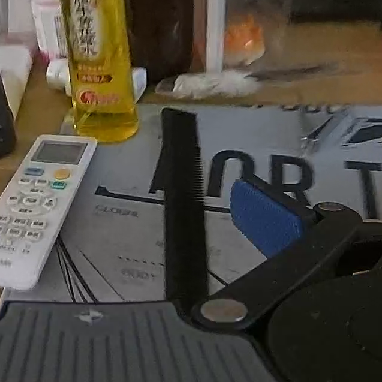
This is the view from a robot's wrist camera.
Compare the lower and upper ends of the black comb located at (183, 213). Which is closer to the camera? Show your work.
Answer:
Ends: upper (177, 107); lower (187, 317)
Axis, lower to upper (right, down, forward): [-0.06, -0.75, 0.66]
Result: lower
